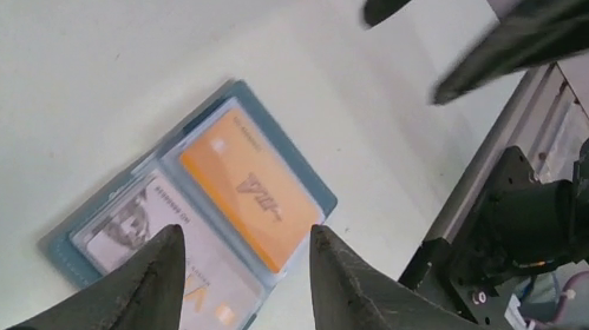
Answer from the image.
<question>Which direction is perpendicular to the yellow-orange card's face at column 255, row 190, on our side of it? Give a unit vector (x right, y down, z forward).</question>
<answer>[0.62, -0.28, -0.73]</answer>
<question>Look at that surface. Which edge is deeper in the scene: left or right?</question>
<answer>Right.</answer>
